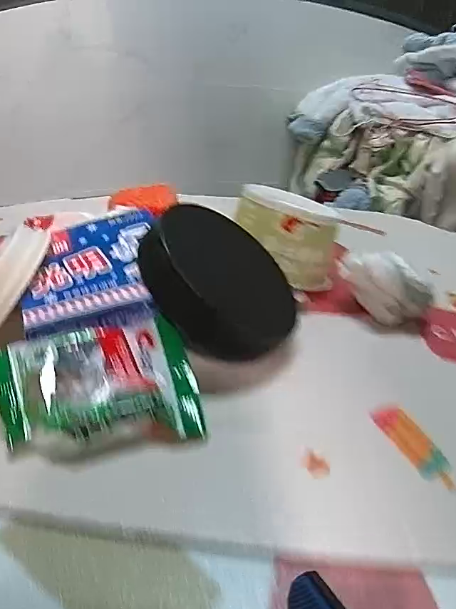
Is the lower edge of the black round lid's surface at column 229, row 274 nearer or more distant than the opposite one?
Nearer.
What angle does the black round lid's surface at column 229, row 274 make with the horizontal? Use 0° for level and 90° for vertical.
40 deg.
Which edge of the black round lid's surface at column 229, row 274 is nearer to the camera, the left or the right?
Left.
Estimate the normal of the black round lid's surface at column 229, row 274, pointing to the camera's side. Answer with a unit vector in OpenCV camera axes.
x=0.63, y=-0.56, z=-0.54
